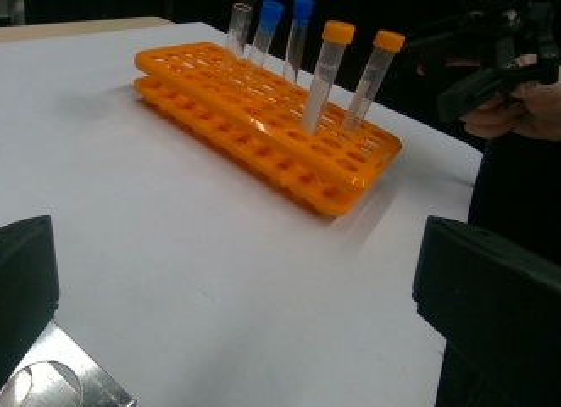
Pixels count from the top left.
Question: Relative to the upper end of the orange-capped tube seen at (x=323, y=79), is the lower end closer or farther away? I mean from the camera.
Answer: Farther away

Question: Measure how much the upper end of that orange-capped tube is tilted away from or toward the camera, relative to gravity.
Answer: 1 degree away

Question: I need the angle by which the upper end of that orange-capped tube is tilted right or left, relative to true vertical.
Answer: 8 degrees left

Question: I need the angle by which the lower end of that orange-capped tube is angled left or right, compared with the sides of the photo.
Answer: 17 degrees left

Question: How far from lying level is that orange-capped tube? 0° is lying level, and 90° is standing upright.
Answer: 82 degrees

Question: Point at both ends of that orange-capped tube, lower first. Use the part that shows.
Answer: (x=307, y=131) and (x=341, y=21)

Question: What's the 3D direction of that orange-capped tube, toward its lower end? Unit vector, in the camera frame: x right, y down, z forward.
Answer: [-0.24, 0.80, 0.55]

